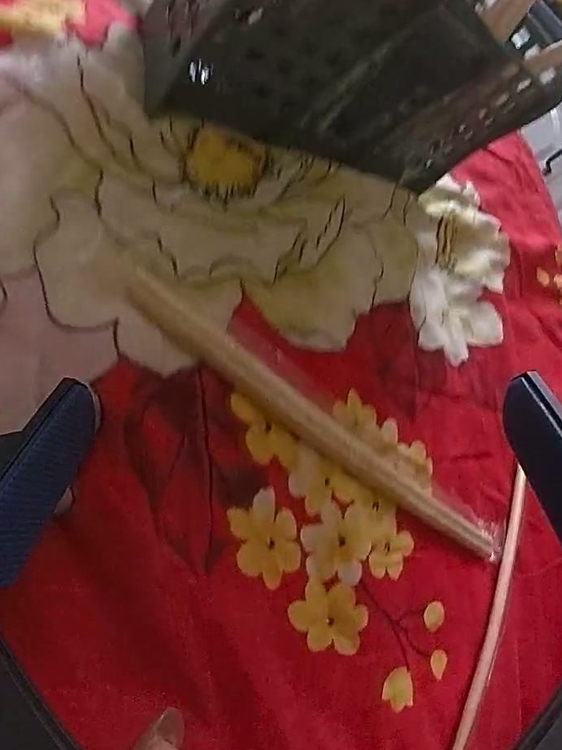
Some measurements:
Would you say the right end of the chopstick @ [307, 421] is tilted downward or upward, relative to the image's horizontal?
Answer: Down
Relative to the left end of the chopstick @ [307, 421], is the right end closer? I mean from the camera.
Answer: No
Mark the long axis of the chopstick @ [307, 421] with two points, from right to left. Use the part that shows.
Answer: [497, 552] and [127, 273]
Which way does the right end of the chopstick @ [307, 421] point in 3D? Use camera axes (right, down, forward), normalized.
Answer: [0.72, 0.58, 0.38]
